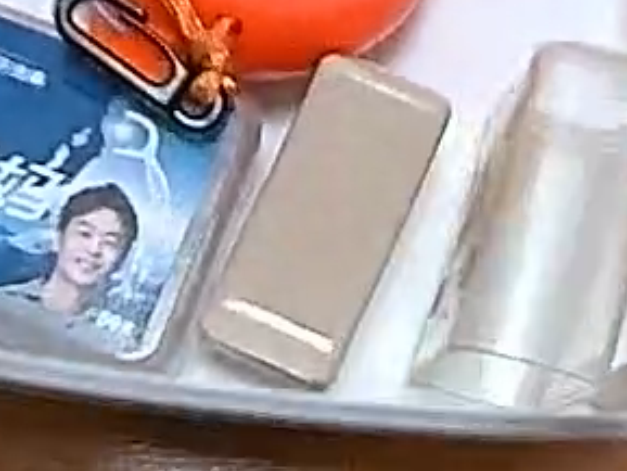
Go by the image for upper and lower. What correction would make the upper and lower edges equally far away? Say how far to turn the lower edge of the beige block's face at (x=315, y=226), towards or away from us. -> turn it towards us by 1°
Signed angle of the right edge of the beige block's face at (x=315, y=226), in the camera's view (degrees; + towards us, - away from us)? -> 2
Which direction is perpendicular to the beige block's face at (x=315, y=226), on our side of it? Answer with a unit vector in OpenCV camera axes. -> [-0.04, 0.03, -1.00]
